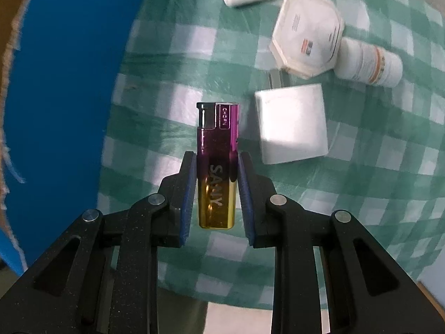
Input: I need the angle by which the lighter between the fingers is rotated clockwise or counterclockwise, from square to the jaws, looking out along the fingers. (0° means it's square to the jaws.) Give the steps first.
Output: Ends: upper <219, 102>; lower <213, 229>
Axis, lower to upper (right, down, forward): x=0.04, y=-0.96, z=-0.27
Fingers: x=-0.03, y=-0.52, z=0.85
Result: clockwise by 2°
